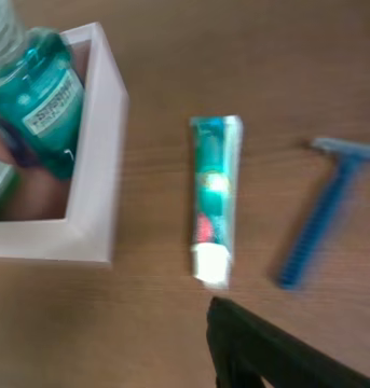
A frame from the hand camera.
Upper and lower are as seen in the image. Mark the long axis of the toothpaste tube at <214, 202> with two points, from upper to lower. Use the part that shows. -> <217, 116> and <211, 287>
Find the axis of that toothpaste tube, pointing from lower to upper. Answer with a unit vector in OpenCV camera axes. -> (0.06, -0.88, 0.47)
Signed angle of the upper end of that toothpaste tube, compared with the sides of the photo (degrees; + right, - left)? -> 2
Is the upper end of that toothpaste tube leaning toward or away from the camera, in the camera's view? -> Away from the camera.
